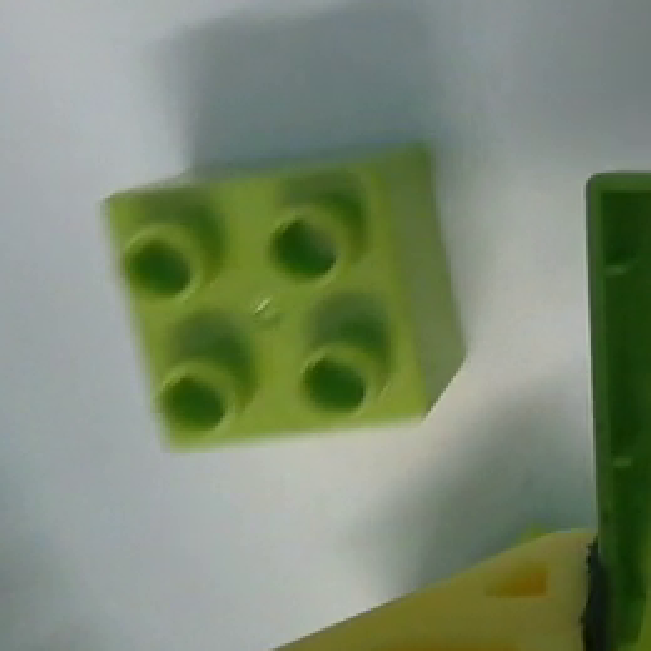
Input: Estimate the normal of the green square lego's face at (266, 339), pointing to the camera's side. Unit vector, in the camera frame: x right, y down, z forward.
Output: x=-0.32, y=0.25, z=-0.92
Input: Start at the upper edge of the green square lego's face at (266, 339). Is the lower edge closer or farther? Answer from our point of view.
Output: Farther
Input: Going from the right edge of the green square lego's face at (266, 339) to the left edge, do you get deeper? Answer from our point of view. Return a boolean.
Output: True
